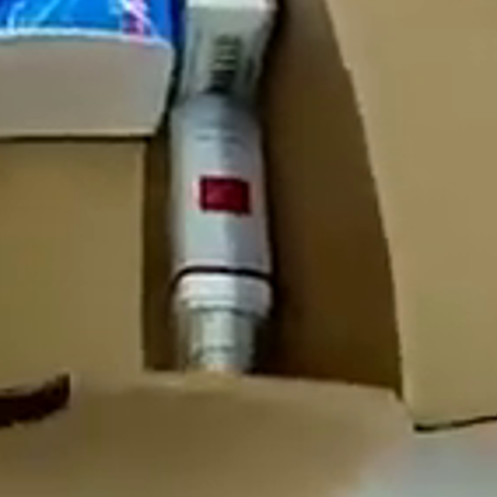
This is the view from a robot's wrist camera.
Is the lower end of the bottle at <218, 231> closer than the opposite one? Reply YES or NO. YES
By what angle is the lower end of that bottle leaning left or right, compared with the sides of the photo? 2 degrees right.
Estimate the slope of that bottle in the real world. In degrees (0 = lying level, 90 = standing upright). 3 degrees.
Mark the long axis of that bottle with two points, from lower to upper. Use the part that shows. <222, 369> and <212, 96>
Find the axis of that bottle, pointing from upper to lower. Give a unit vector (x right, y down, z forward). [0.03, 0.83, -0.56]
